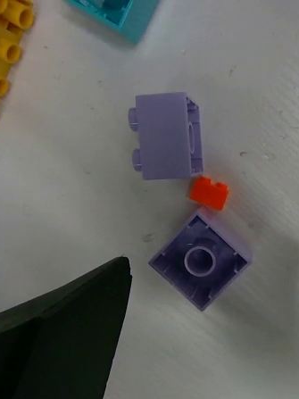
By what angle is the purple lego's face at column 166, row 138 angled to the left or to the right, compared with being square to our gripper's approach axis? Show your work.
Normal (right, down, forward): x=-0.31, y=0.14, z=-0.94
Fingers: x=0.15, y=-0.74, z=0.66
Result: 5° to the left

